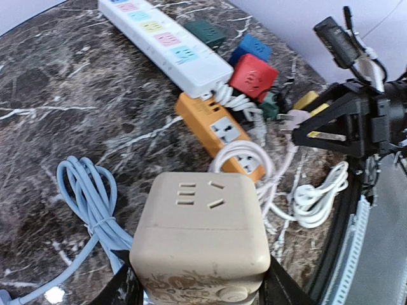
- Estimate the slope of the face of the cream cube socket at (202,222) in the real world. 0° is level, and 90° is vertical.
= 41°
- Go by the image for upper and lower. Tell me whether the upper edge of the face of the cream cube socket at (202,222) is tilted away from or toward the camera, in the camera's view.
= away from the camera
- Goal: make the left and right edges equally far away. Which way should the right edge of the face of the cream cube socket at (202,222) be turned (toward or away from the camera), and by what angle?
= 0°
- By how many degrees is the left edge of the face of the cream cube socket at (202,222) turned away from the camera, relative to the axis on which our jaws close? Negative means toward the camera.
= -1
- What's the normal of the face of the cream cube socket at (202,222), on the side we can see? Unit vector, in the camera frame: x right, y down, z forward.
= (0.00, -0.86, -0.51)
